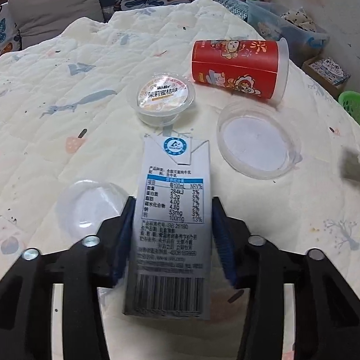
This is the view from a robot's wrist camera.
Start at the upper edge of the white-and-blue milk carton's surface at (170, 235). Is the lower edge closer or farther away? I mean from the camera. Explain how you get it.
Normal (right, down, forward): (0.10, -0.46, -0.88)
Result: Closer
